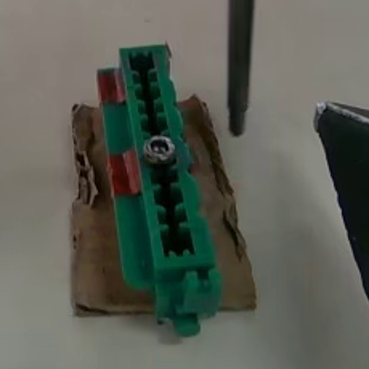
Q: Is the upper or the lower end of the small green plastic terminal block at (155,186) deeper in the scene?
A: The upper end.
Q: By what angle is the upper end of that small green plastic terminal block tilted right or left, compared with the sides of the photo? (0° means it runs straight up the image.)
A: Left by 12°.
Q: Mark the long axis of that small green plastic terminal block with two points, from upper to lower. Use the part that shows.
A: (125,48) and (186,335)
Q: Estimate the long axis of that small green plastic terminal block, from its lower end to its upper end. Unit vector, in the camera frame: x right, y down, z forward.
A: [-0.20, -0.84, 0.50]
